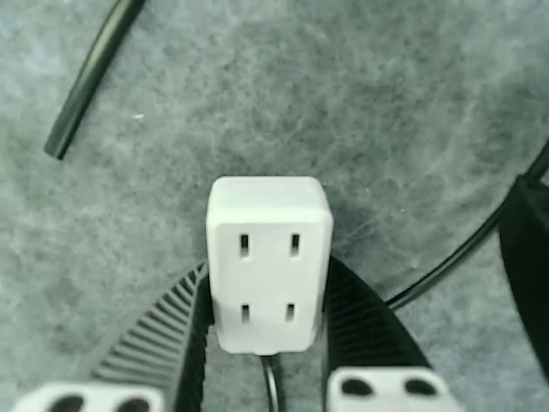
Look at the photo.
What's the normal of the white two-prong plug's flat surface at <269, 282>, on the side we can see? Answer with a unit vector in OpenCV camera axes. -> (0.03, 0.49, -0.87)
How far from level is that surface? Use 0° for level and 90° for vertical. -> 11°.
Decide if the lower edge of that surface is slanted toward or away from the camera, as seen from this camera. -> Away.
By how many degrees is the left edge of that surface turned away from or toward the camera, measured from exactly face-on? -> 1° toward.
